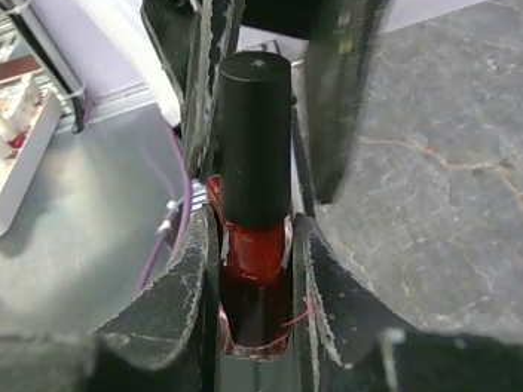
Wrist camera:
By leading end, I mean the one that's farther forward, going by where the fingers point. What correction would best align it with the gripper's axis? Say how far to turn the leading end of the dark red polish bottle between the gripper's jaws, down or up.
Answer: turn it down by 65°
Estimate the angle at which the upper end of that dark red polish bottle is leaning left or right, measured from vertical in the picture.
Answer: left by 1°
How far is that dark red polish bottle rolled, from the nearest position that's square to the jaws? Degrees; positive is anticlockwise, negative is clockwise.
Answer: 0
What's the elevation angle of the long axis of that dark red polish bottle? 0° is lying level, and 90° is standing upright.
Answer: 66°
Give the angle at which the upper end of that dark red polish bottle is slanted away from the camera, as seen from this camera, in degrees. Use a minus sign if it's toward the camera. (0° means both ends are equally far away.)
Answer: -32
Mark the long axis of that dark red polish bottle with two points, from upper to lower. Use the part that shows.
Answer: (251, 52) and (257, 354)
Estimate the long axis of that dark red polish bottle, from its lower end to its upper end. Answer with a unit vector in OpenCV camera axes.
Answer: (-0.01, -0.87, -0.49)
